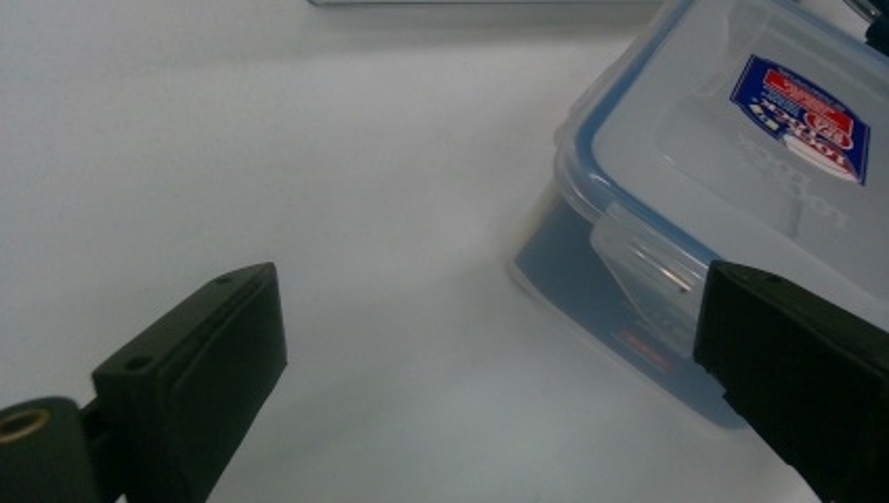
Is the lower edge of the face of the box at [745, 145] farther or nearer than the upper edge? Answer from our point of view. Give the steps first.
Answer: Normal (right, down, forward): [0.25, -0.46, -0.85]
Result: nearer
